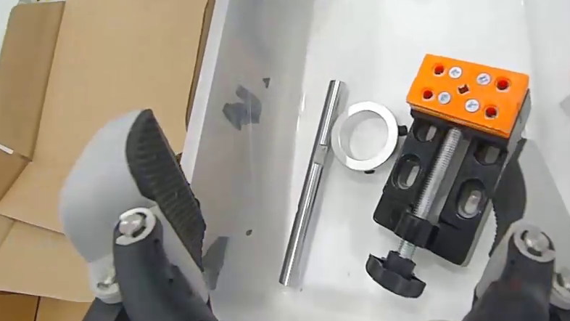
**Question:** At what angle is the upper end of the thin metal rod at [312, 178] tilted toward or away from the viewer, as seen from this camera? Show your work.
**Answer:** Ends: upper [337, 80]; lower [285, 285]
Axis, lower to upper (right, down, forward): x=0.26, y=-0.95, z=0.14
Result: Away by 7°

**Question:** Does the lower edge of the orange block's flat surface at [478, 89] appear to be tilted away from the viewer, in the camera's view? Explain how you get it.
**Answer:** Normal (right, down, forward): x=-0.52, y=-0.22, z=-0.83
Result: No

